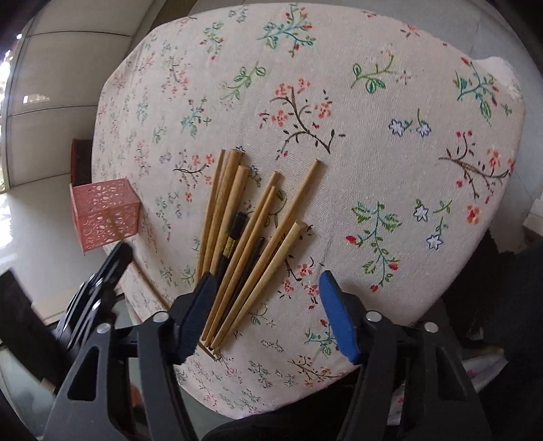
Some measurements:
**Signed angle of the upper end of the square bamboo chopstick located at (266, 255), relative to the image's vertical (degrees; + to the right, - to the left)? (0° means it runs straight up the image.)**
29

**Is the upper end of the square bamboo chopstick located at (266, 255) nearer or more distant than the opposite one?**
Nearer

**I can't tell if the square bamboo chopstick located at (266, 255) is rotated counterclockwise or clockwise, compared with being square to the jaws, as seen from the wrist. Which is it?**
CW

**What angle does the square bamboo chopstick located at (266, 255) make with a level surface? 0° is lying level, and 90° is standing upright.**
1°

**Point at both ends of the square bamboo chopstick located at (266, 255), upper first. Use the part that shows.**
(318, 160) and (212, 348)

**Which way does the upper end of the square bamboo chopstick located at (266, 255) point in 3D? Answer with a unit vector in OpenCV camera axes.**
(0.41, -0.80, -0.44)

